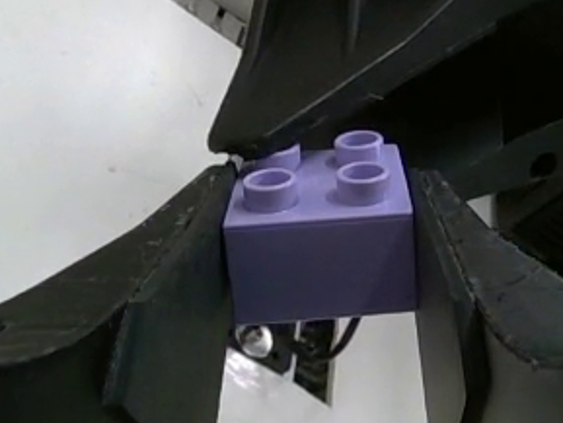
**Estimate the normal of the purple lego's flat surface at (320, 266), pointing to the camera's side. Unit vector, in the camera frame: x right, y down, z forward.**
x=-0.05, y=0.49, z=-0.87

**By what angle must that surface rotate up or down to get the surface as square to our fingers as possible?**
turn it down by 30°

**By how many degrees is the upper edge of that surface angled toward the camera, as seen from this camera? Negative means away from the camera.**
34

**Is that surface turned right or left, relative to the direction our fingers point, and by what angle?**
right by 2°

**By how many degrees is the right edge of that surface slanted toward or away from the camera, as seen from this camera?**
0°

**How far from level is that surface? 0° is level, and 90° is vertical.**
75°

